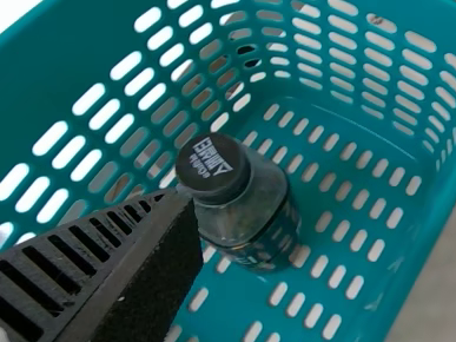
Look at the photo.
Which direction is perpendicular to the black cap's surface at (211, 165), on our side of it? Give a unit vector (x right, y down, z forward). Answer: (-0.26, -0.42, -0.87)
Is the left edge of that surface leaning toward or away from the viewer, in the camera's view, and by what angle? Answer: away by 18 degrees
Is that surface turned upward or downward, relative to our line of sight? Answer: up
